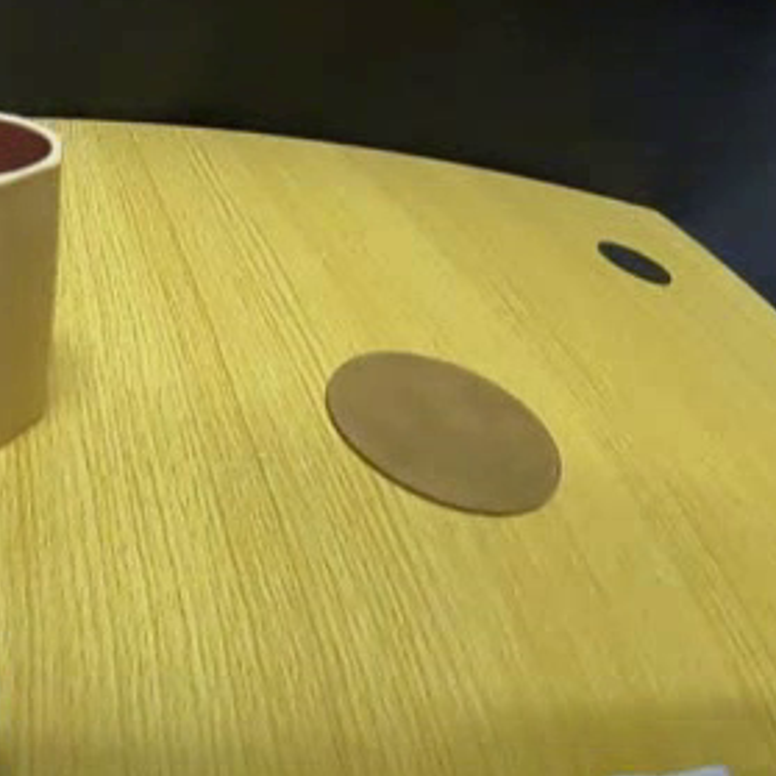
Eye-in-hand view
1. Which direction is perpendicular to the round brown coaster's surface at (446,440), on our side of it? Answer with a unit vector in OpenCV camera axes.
x=0.32, y=-0.77, z=-0.55
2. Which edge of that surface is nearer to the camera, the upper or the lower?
Lower
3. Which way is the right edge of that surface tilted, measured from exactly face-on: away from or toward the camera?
Away
